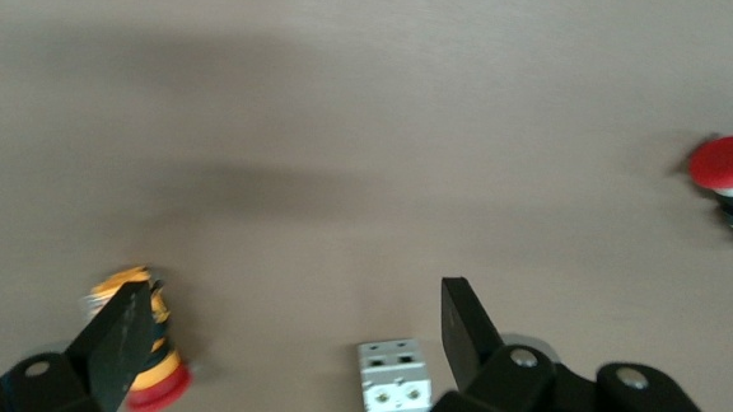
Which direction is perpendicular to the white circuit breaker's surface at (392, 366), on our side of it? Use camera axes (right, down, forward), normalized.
(-0.08, -0.96, -0.28)

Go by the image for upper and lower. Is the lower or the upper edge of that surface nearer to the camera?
lower

